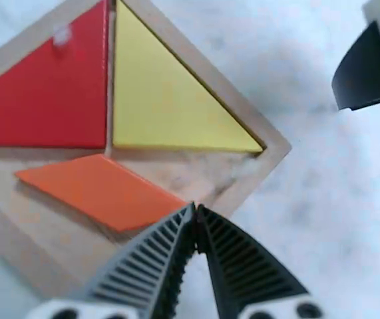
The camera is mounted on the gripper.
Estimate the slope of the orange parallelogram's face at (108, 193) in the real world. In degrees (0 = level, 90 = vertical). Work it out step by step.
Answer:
Normal (right, down, forward): [0.11, -0.09, -0.99]
Up: [0.13, -0.12, -0.98]
Result: 2°
